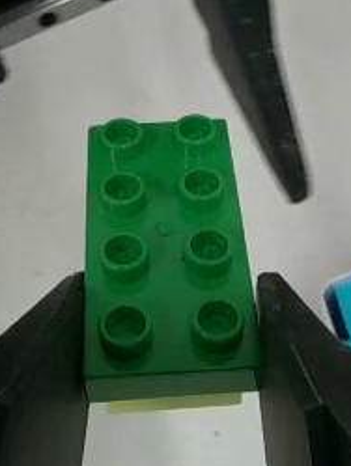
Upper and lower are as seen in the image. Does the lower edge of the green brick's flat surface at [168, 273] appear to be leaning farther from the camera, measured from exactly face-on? No
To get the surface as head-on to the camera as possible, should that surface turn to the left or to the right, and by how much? Turn it right by 5°
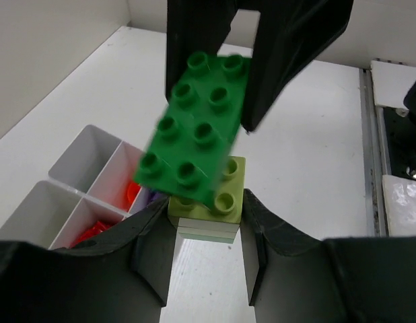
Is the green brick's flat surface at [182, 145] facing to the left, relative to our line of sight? Yes
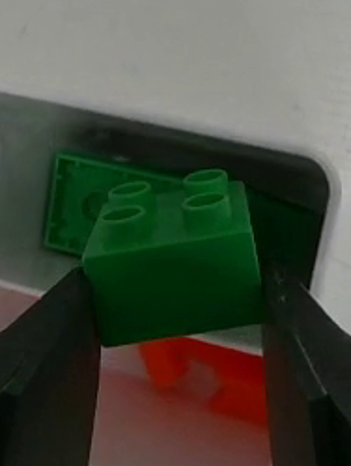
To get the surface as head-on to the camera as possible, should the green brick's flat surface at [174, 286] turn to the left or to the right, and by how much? Turn it left by 1°
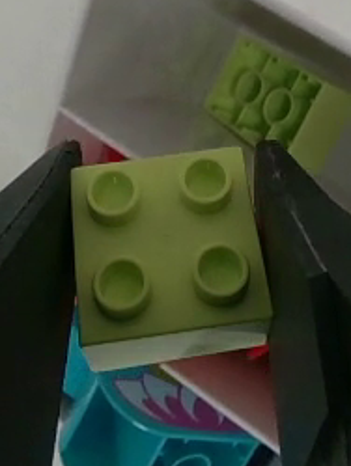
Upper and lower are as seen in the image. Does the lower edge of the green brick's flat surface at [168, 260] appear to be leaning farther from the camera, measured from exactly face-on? No
